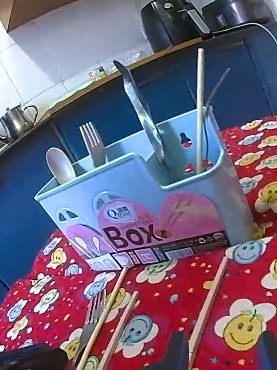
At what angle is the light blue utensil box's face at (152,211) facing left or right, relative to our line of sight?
20° left.
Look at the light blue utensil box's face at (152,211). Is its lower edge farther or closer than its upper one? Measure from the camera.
Farther.
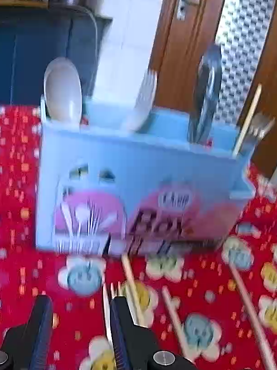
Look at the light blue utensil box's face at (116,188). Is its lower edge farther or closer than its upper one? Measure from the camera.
Farther.
